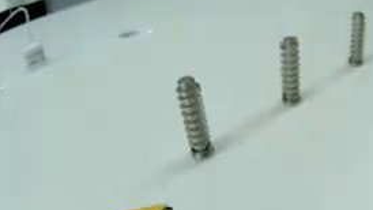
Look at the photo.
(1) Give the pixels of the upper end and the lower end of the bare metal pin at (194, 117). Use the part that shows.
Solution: (186, 76) and (204, 158)
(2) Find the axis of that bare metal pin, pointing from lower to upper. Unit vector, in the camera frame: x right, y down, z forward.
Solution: (-0.18, -0.85, -0.50)
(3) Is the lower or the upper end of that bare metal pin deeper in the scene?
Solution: Lower
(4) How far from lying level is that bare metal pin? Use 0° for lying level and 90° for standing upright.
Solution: 89°
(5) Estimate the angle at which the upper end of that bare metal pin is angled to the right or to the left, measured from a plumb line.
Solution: 0°
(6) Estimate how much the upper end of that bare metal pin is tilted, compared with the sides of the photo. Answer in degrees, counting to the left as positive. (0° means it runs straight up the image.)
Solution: 12
